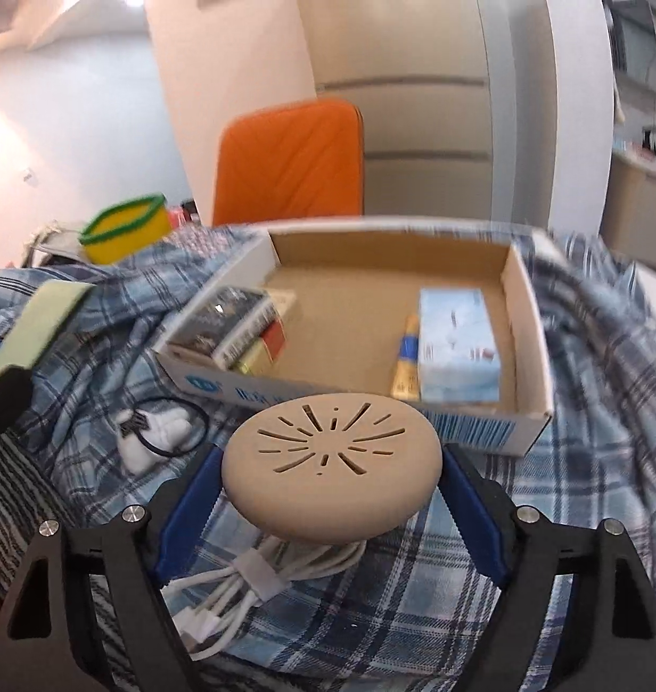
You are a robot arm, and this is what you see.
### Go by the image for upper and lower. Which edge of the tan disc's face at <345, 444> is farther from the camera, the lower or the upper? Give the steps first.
Normal (right, down, forward): (-0.07, -0.91, -0.40)
Result: the upper edge

